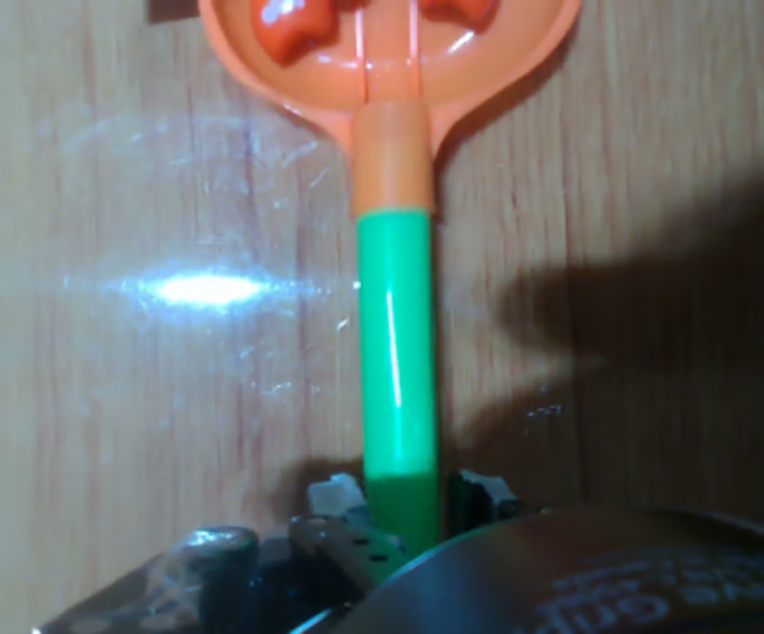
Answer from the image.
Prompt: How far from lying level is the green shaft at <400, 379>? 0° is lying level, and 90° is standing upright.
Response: 10°.

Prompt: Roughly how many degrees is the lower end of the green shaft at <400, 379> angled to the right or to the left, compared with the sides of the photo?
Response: 1° right.

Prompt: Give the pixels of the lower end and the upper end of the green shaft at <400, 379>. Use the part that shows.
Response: <404, 555> and <396, 209>

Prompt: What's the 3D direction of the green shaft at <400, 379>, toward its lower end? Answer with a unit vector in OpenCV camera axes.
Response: (0.02, 0.99, -0.15)

